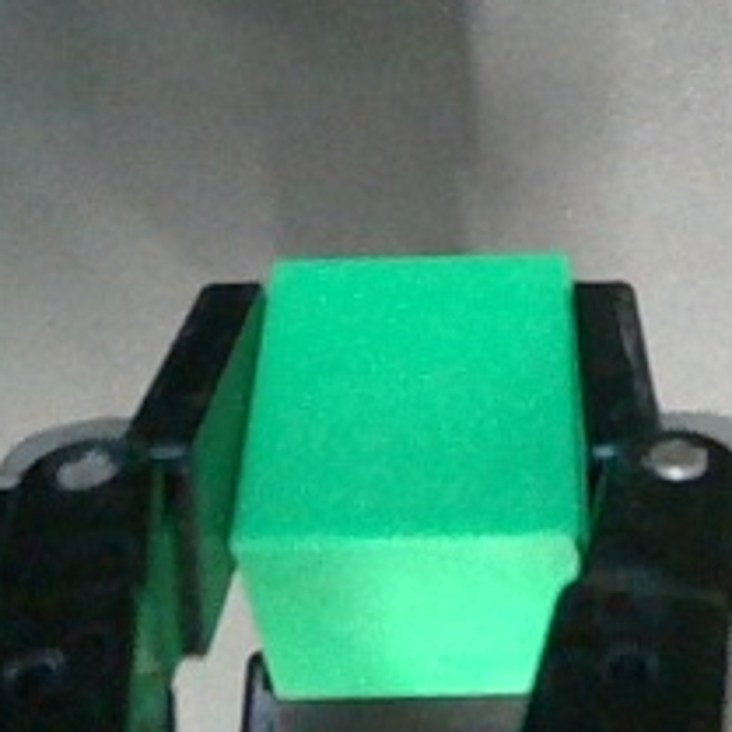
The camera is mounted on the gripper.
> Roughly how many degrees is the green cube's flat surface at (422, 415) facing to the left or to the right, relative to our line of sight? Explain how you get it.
Normal (right, down, forward): [-0.10, -0.54, -0.84]
Result: 5° left
